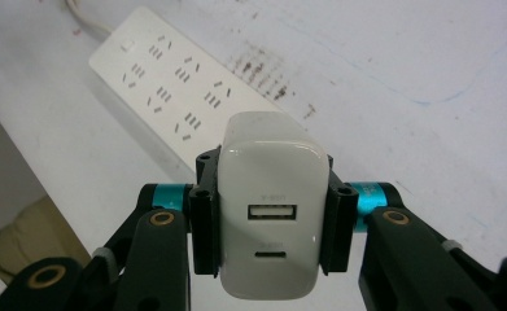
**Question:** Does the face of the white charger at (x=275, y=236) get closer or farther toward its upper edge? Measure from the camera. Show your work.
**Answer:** Normal (right, down, forward): x=0.04, y=0.26, z=-0.97
Result: Closer

